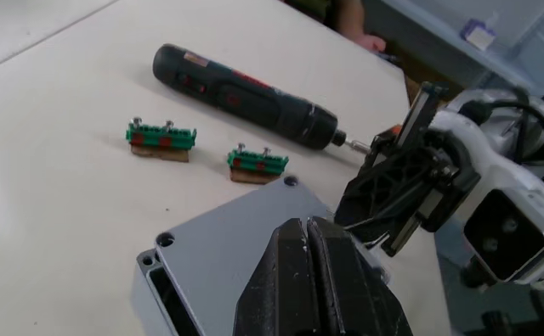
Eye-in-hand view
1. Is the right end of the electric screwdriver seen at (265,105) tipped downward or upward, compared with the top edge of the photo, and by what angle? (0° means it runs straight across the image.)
downward by 23°
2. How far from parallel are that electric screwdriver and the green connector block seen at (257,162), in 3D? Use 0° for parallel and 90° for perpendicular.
18°
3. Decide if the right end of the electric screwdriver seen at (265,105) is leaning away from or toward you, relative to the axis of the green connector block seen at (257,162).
toward me
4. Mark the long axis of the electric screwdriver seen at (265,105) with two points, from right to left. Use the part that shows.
(367,150) and (154,58)
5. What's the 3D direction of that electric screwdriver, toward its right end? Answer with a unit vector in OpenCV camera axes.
(0.91, 0.36, 0.19)
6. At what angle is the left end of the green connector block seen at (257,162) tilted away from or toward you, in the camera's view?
toward me by 21°
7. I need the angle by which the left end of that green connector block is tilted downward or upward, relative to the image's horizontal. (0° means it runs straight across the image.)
upward by 8°
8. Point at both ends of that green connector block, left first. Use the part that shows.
(227,158) and (287,167)
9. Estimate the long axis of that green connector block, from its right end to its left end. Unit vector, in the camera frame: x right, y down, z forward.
(-0.91, -0.12, -0.39)
